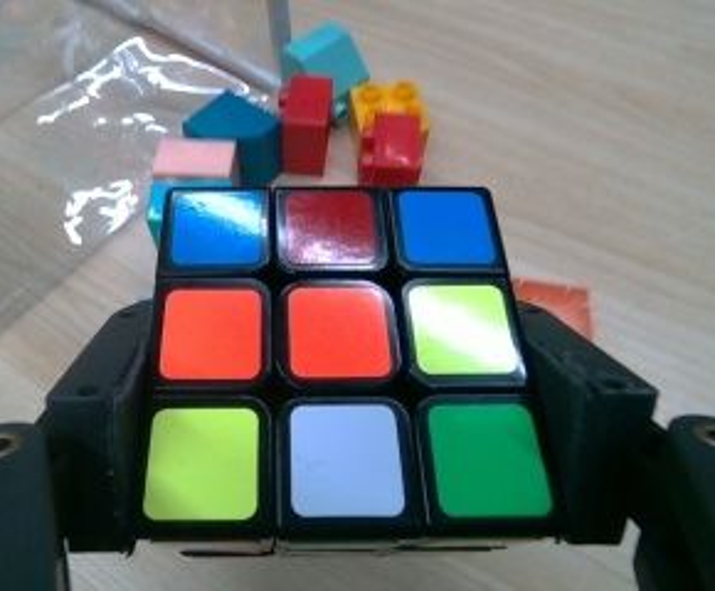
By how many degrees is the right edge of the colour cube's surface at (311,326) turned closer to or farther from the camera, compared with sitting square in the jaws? Closer to the camera by 1 deg
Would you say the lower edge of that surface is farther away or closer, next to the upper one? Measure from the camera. Closer
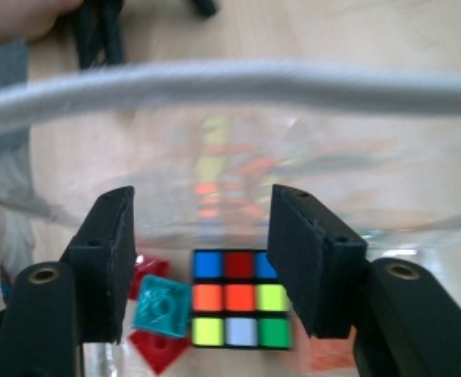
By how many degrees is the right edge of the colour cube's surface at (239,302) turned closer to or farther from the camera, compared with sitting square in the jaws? Closer to the camera by 6 deg
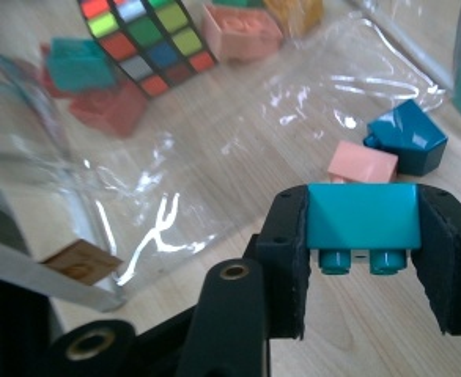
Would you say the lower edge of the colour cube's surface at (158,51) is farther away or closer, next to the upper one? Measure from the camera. Farther away
